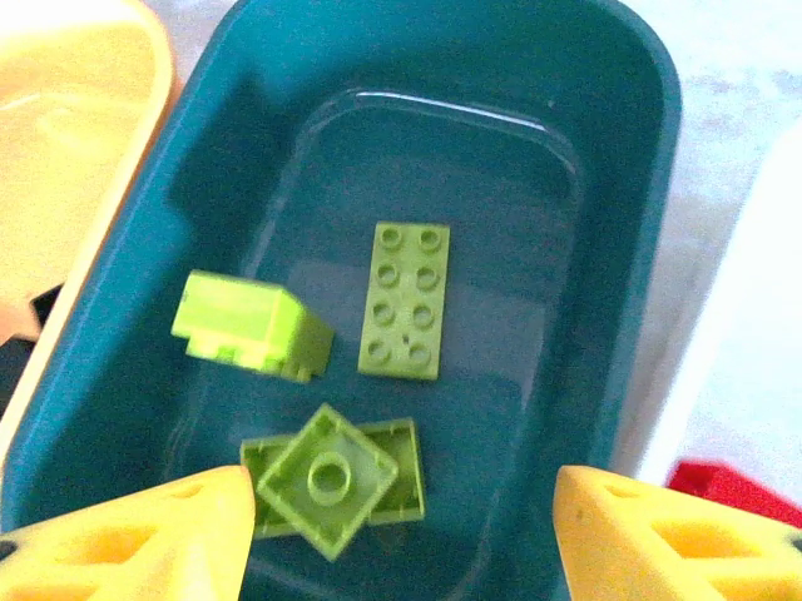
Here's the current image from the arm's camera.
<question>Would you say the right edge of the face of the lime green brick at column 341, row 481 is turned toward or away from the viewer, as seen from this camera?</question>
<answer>toward</answer>
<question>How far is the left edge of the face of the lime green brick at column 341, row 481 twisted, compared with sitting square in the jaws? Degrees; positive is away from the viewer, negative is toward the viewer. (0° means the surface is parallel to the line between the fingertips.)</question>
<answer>7</answer>
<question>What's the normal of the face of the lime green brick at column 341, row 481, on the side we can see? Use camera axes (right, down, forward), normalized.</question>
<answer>(-0.12, -0.36, -0.93)</answer>
